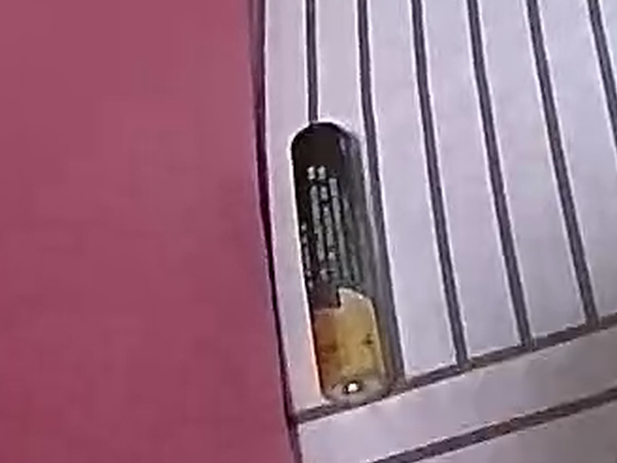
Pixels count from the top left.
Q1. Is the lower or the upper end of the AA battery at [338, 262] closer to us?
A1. lower

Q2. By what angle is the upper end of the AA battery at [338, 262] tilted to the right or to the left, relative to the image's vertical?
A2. 7° left

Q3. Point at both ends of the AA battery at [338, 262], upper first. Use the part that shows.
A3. [323, 120] and [360, 402]

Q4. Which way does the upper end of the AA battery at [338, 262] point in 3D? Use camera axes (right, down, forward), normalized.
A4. x=-0.08, y=-0.84, z=0.53

